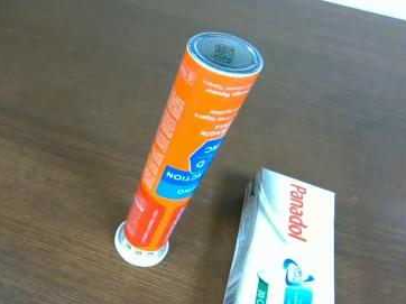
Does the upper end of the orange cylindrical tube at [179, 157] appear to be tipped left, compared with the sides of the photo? No
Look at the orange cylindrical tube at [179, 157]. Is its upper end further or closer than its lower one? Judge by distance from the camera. Closer
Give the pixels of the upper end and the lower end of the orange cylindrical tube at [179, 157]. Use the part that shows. [233, 36] and [131, 263]
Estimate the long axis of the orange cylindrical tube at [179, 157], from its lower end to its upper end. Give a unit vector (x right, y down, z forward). x=0.33, y=-0.68, z=-0.66
